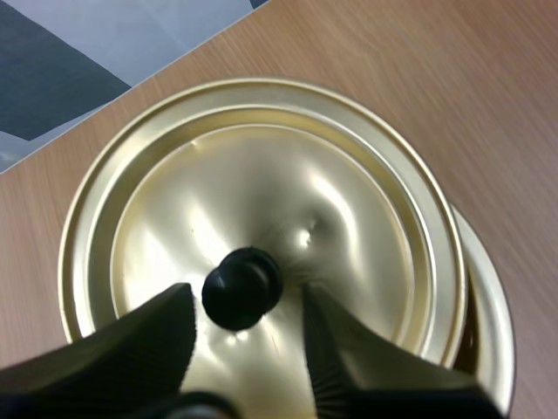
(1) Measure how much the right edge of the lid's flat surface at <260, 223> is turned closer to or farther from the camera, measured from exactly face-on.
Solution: 10 deg closer to the camera
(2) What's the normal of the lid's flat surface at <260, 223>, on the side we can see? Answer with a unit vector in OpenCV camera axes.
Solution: [-0.12, -0.03, -0.99]
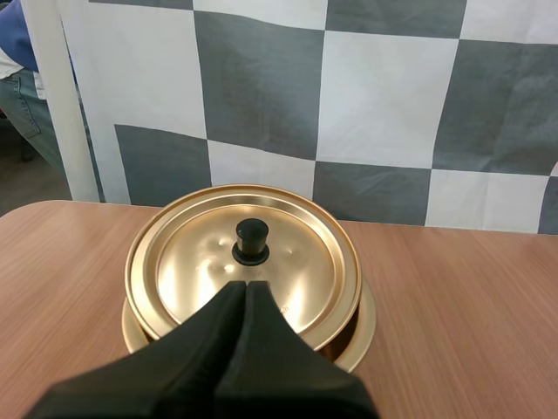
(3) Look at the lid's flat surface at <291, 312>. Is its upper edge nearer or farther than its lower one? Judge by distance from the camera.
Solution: Farther
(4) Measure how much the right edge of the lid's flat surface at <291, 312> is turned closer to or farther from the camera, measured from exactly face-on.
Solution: 10 deg farther from the camera
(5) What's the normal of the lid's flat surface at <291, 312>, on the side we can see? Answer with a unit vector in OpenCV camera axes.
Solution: [0.12, -0.79, -0.61]
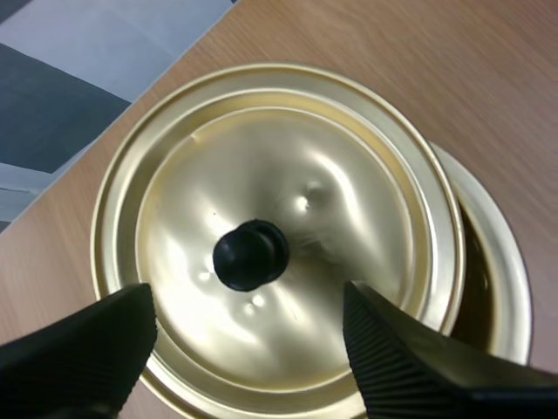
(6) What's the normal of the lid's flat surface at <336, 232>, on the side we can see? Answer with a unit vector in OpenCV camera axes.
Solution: [-0.26, -0.03, -0.96]
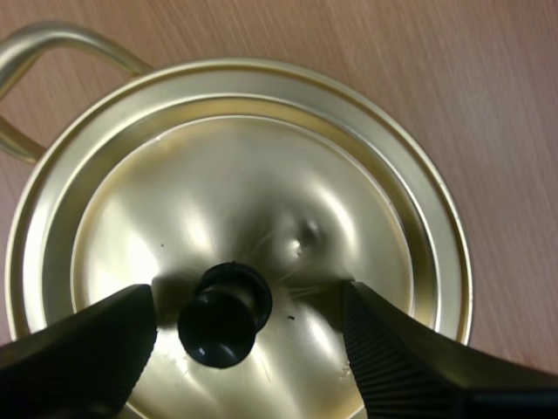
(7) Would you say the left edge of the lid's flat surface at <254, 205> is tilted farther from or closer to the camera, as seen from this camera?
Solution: Farther from the camera
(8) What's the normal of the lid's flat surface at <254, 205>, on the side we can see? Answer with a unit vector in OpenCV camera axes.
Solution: [-0.09, 0.13, -0.99]
